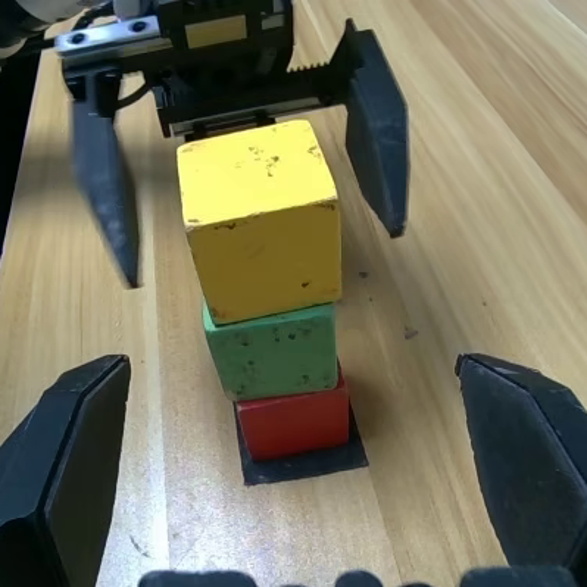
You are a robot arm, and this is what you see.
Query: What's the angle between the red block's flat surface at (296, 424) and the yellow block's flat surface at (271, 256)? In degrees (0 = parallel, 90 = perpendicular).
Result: 4°
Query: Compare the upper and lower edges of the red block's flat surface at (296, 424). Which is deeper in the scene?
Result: lower
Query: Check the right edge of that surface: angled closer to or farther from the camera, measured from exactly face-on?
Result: farther
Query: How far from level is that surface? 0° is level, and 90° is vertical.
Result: 87°
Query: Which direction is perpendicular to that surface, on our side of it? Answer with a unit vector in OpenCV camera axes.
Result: (0.23, 0.66, -0.72)
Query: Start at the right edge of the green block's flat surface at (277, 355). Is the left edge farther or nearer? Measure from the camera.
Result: nearer
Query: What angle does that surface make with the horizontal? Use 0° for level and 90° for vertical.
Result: 90°
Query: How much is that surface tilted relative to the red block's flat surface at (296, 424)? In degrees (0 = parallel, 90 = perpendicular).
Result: 6°
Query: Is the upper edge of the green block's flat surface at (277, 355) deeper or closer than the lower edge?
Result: closer
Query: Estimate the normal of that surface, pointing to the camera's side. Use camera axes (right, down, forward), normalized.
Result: (0.16, 0.71, -0.69)
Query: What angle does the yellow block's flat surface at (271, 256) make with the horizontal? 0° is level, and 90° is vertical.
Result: 89°
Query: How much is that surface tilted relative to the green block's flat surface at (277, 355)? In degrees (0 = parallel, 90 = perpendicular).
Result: 2°
